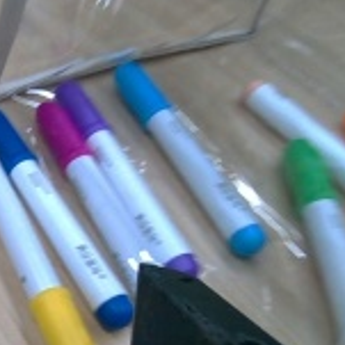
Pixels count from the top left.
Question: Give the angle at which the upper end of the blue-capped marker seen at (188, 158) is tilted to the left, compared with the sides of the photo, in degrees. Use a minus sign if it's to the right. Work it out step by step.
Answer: Ends: upper (119, 67); lower (258, 251)
Result: 37

